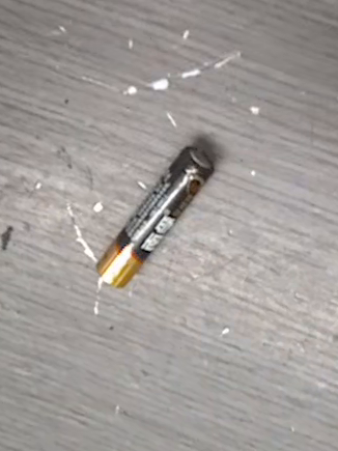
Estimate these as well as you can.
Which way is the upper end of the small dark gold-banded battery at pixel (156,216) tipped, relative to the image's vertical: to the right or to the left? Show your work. Ends: upper (205,149); lower (104,285)
Result: right
